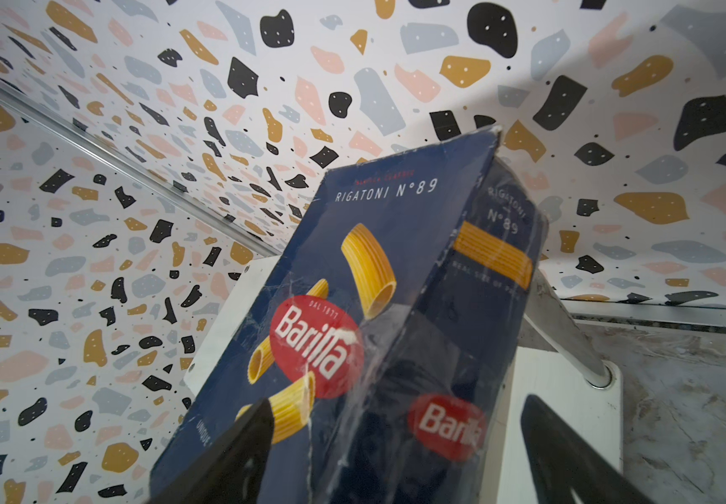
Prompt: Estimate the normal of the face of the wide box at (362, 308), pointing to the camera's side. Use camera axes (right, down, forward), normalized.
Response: x=-0.70, y=-0.51, z=-0.49

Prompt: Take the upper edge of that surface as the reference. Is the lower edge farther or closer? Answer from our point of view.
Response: Closer.

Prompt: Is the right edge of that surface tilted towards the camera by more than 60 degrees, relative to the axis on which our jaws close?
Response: No.

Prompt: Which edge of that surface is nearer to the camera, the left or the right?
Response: Right.

